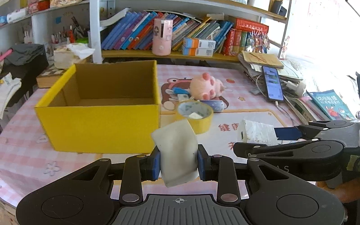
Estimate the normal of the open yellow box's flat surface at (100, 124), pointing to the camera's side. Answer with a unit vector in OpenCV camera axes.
[0.24, 0.61, -0.76]
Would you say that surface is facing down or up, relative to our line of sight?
down
